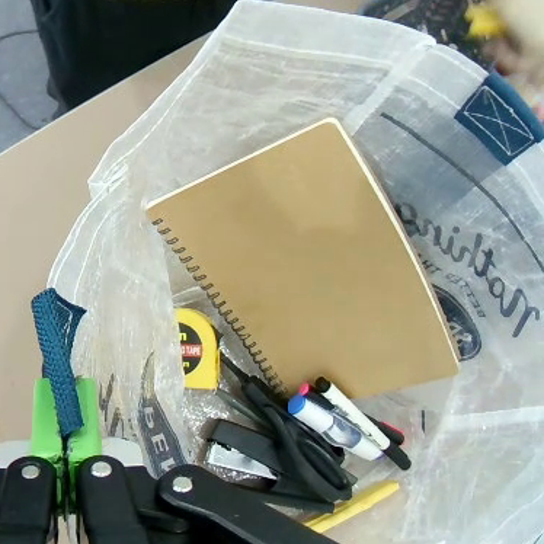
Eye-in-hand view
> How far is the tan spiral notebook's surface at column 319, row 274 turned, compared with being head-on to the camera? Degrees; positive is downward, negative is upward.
35
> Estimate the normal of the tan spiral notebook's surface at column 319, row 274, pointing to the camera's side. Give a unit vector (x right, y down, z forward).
[-0.17, 0.57, -0.81]
